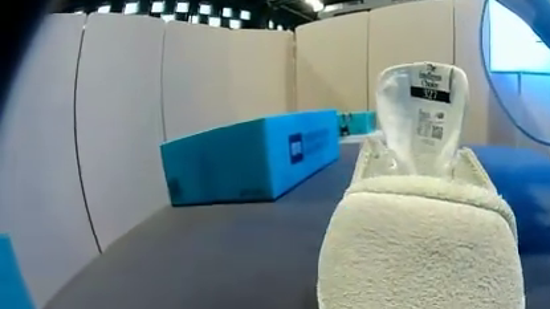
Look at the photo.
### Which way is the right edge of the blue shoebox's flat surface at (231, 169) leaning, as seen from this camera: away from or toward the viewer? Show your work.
Normal (right, down, forward): [-0.49, 0.22, -0.84]
Result: toward

